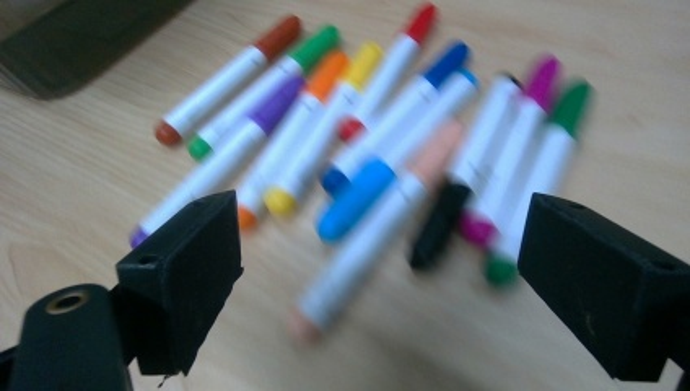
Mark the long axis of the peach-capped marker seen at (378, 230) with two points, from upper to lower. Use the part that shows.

(458, 124) and (297, 338)

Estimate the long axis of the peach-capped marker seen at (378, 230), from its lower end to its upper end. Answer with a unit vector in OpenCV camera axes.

(0.60, -0.72, 0.36)

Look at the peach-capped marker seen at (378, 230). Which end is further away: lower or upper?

upper

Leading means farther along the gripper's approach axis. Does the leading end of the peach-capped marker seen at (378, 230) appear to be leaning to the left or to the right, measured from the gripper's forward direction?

right

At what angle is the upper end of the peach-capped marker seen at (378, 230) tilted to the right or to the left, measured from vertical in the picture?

right by 37°

